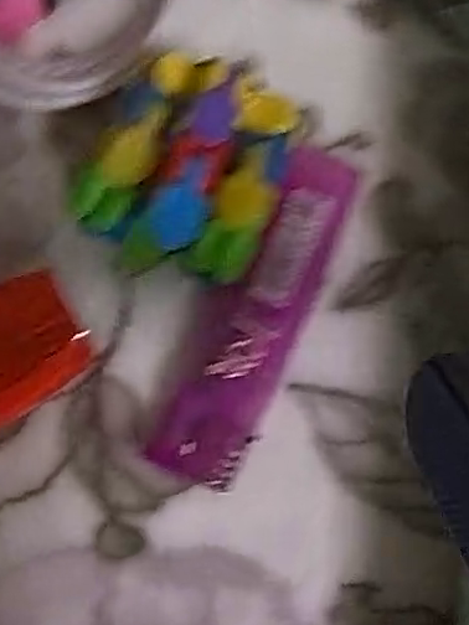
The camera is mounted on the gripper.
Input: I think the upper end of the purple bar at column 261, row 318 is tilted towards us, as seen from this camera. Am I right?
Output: No.
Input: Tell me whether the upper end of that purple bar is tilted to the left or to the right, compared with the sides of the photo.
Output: Right.
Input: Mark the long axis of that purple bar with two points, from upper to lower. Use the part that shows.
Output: column 344, row 156 and column 171, row 477
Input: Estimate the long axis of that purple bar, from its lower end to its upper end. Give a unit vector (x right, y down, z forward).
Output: x=0.47, y=-0.87, z=0.13
